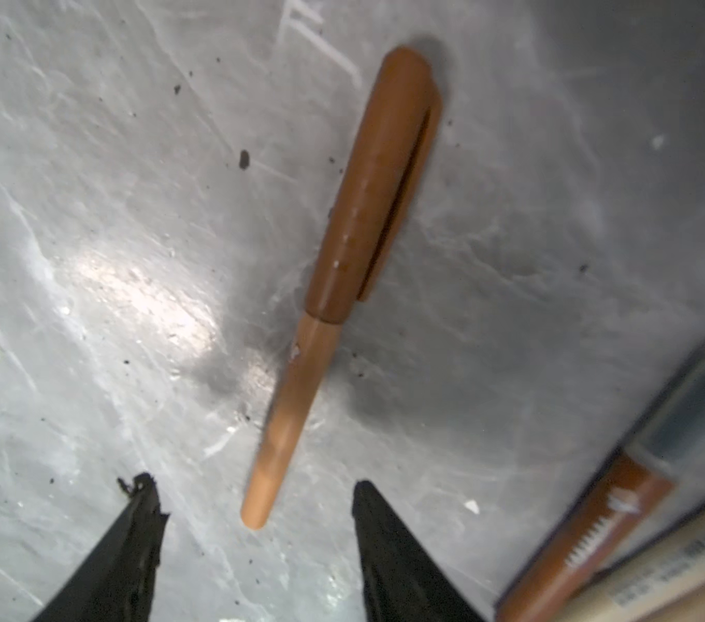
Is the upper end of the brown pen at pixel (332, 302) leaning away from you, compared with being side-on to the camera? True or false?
false
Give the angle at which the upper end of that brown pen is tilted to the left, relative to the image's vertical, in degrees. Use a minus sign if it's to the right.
-21
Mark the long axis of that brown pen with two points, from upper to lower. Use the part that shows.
(429, 53) and (246, 525)
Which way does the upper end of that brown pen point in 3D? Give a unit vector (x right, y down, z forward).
[0.38, -0.89, -0.27]
